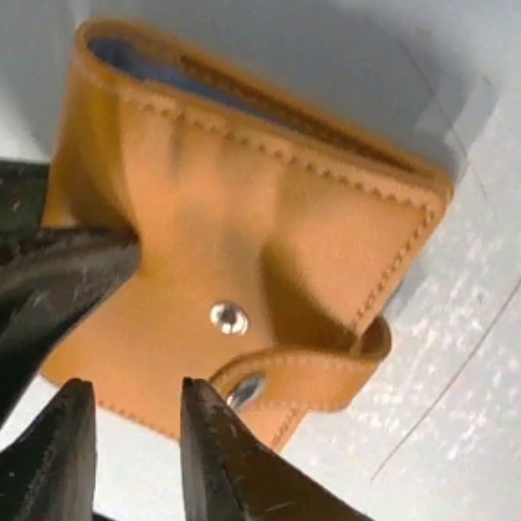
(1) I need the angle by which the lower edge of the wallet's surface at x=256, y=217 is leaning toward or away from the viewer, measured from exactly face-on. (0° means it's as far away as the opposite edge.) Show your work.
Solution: Normal (right, down, forward): (-0.25, 0.67, -0.70)
Result: Away from the viewer by 41 deg.
